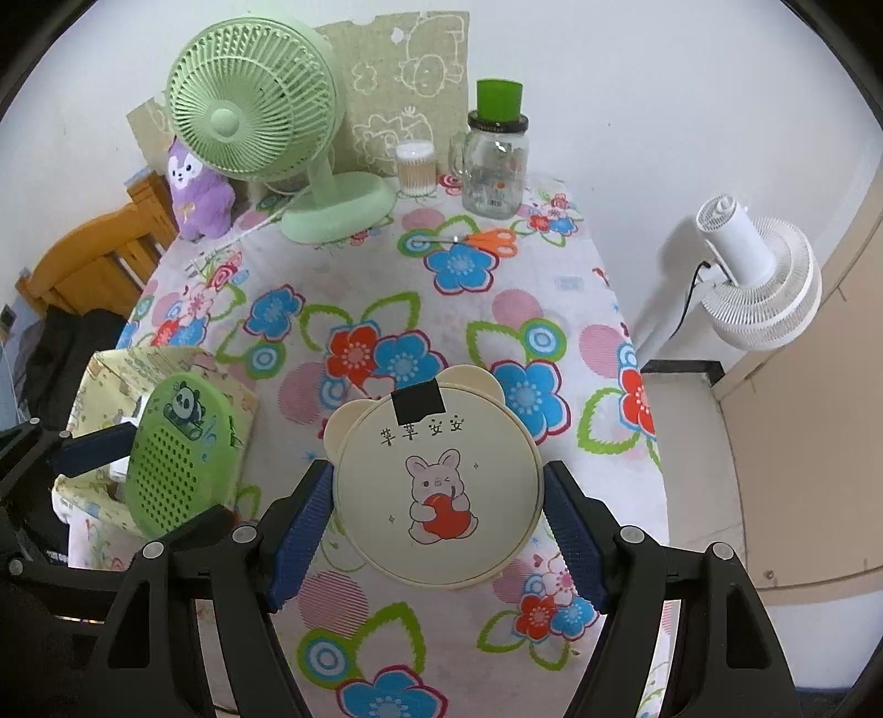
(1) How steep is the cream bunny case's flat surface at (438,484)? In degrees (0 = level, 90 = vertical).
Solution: 6 degrees
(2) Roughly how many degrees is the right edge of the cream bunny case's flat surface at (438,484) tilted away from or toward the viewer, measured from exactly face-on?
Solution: toward the viewer by 1 degree
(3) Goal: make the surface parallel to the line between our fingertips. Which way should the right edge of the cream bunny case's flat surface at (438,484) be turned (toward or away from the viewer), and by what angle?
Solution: turn it away from the viewer by 1 degree
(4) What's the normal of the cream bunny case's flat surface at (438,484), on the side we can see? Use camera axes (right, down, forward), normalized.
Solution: x=-0.01, y=-0.43, z=-0.90
